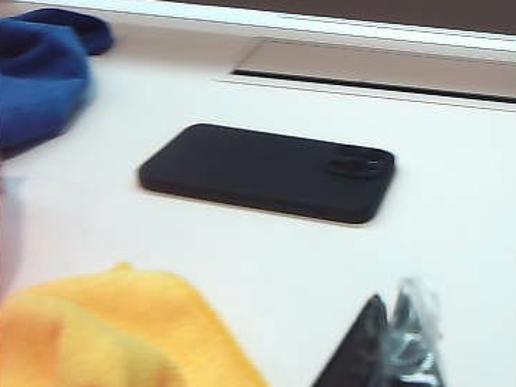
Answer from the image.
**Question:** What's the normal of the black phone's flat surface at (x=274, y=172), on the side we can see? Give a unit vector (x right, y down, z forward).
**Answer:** [-0.07, -0.82, -0.57]

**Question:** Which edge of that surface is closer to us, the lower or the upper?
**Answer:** the lower edge

